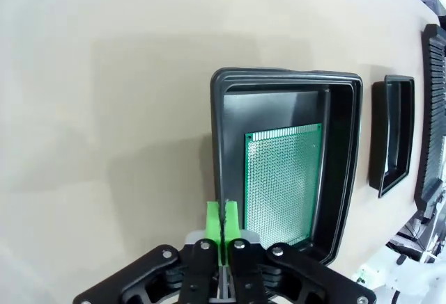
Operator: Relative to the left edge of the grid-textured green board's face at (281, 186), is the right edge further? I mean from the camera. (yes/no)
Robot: Yes
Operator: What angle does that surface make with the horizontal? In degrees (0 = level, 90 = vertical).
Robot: 4 degrees
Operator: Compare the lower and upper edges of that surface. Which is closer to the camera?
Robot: The upper edge
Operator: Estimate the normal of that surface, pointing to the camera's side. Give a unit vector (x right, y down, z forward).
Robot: x=0.43, y=0.27, z=-0.86
